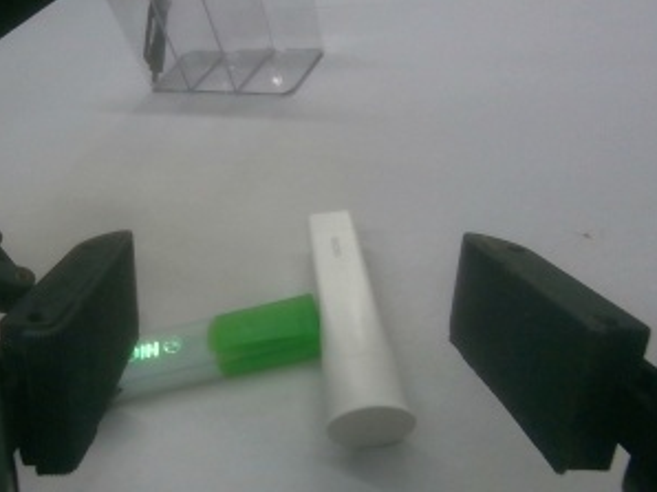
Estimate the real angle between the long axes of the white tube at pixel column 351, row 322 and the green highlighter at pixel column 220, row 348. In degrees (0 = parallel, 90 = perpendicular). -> 90 deg
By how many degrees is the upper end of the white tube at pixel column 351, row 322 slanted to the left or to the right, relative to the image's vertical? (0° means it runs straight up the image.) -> to the left by 12 deg
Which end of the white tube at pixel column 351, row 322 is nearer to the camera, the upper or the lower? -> the lower end
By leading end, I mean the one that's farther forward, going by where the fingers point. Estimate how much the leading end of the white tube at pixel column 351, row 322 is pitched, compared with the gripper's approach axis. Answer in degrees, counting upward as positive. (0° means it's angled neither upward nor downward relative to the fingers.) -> 24
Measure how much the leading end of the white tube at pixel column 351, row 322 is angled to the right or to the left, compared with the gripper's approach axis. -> to the left by 1 deg
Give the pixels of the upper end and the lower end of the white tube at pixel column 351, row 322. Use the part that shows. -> column 328, row 212 and column 376, row 444
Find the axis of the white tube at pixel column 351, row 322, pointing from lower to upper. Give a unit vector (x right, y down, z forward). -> [-0.13, -0.70, 0.70]
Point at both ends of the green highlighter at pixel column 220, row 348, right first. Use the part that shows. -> column 321, row 325 and column 115, row 371
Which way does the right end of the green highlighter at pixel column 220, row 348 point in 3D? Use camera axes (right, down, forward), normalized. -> [0.96, -0.26, -0.07]
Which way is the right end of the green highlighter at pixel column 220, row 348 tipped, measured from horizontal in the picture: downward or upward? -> upward
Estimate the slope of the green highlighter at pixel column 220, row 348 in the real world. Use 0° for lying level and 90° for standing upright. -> 4 deg
